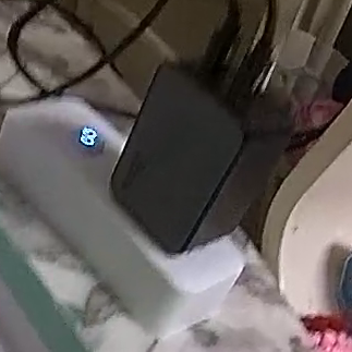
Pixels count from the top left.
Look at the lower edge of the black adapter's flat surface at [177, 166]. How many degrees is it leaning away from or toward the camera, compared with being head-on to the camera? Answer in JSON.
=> {"direction": "away", "degrees": 13}
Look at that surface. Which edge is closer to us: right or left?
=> The right edge
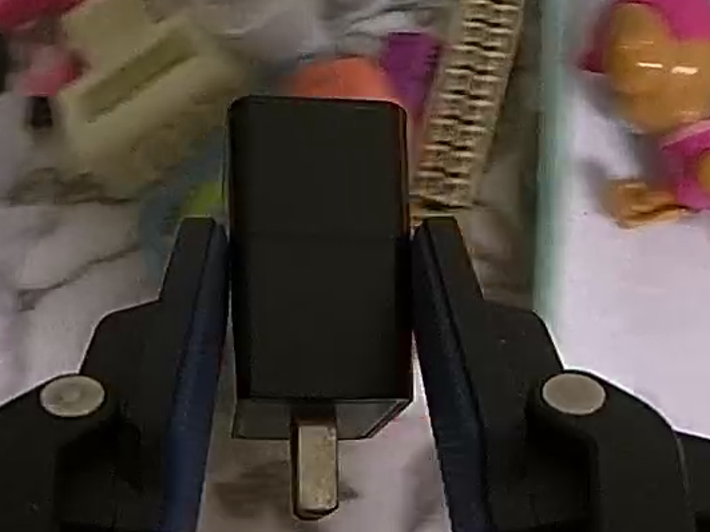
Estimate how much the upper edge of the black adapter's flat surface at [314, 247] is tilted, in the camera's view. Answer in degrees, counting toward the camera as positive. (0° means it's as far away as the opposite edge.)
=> -7
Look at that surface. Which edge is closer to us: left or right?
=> The left edge
